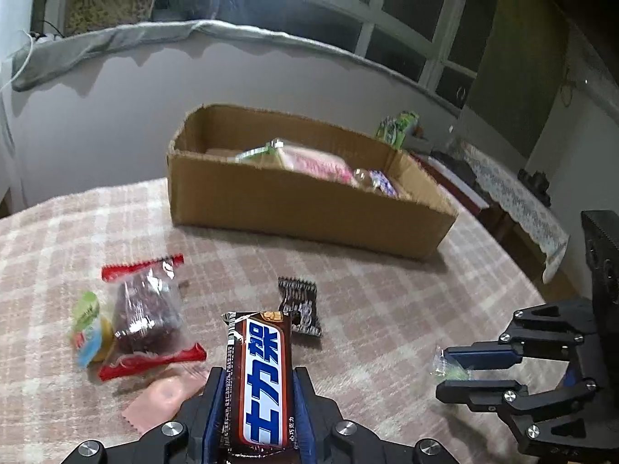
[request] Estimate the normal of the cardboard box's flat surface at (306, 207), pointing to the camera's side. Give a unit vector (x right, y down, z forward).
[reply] (0.11, 0.69, -0.72)
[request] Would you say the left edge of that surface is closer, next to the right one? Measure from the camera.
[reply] yes
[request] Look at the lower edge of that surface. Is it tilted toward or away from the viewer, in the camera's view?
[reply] away
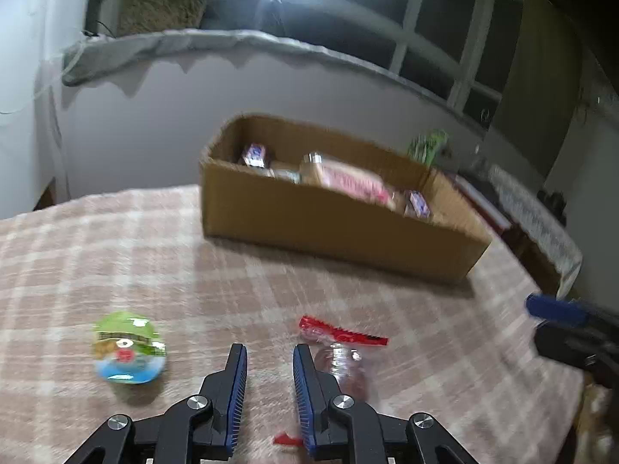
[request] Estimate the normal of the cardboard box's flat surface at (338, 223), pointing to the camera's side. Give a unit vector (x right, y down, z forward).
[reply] (0.00, 0.67, -0.74)
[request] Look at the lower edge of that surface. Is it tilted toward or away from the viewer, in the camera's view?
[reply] away
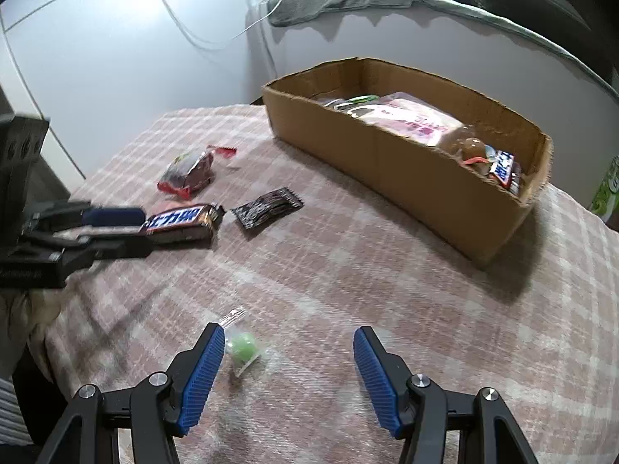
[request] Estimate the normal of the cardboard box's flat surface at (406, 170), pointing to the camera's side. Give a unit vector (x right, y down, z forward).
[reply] (-0.74, 0.61, -0.30)
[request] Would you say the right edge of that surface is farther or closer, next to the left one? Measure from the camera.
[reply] closer
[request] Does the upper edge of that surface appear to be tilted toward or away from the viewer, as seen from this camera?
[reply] toward
